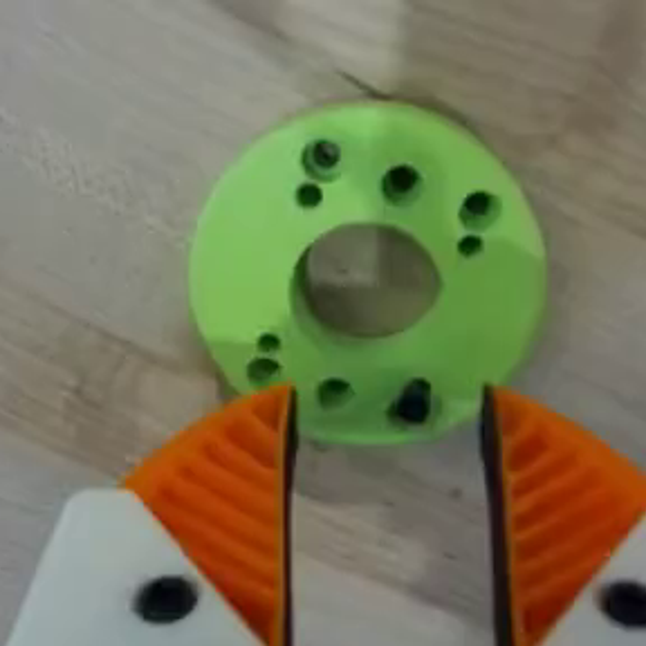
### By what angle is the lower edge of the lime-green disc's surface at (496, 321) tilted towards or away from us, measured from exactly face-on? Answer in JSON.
{"direction": "away", "degrees": 22}

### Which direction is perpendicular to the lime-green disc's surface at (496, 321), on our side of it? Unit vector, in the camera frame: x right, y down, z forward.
(-0.09, 0.37, -0.92)

